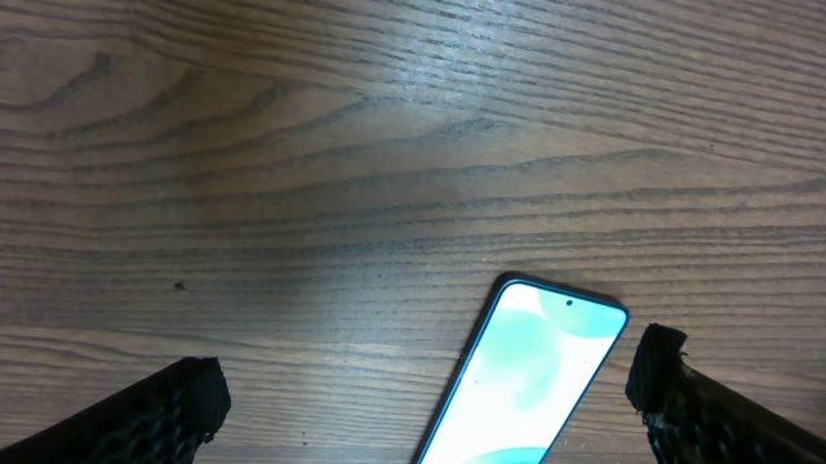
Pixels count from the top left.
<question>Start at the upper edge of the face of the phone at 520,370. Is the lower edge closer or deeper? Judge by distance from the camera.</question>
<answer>deeper</answer>
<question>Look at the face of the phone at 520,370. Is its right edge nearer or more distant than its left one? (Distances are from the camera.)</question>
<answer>more distant</answer>
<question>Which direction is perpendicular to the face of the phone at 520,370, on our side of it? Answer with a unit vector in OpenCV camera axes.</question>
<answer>x=0.10, y=0.39, z=-0.91</answer>
